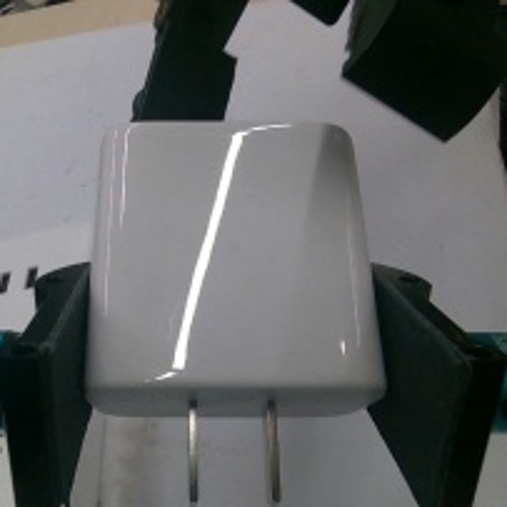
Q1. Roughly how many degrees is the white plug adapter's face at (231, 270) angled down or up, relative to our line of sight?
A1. up by 28°

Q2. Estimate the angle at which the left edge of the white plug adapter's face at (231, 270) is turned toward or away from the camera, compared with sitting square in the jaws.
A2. away by 3°

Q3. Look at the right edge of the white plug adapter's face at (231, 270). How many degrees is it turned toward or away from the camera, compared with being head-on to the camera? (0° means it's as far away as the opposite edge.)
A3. away by 2°

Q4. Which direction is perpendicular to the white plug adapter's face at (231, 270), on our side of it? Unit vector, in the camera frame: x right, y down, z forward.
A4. [0.07, -0.50, -0.86]

